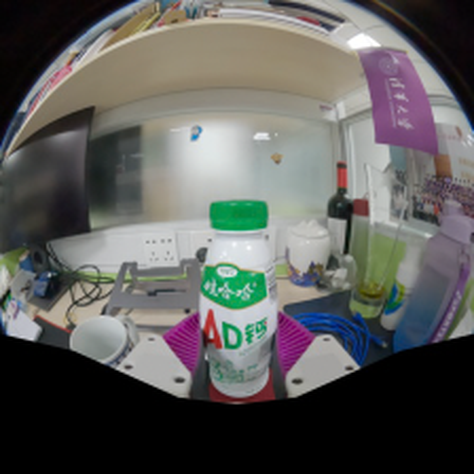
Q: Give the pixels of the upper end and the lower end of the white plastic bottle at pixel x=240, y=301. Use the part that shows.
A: x=243, y=201 and x=236, y=396
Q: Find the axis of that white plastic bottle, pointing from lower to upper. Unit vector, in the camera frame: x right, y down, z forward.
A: [0.03, -1.00, -0.02]
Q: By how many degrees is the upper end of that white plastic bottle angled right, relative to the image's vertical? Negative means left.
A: 2
